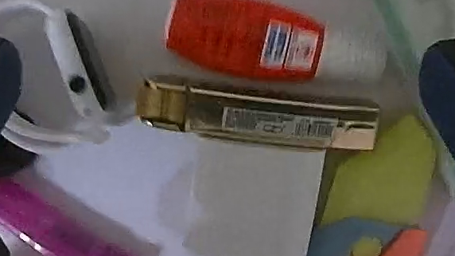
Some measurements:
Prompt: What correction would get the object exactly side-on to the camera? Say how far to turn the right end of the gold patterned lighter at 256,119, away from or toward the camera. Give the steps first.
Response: Ends: right 378,131; left 136,97
Axis, left to right (right, down, forward): [0.98, 0.16, -0.07]
Result: turn it away from the camera by 1°

